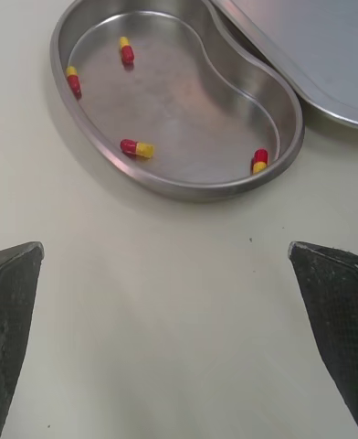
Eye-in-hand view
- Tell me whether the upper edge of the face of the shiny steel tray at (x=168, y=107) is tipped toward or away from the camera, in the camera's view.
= Away
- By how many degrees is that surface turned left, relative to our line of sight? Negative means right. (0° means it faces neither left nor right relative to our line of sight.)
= -2
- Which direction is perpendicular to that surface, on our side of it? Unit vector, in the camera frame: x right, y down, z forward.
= x=0.06, y=-0.41, z=-0.91
